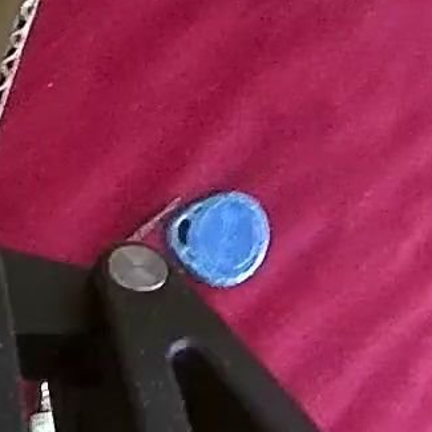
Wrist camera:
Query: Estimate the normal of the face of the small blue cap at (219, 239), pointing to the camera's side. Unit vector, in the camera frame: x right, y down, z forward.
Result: [0.48, -0.17, -0.86]
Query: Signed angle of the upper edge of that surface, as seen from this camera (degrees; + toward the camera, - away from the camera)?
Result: -9
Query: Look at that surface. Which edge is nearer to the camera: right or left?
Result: left
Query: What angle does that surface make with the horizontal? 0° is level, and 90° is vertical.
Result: 3°
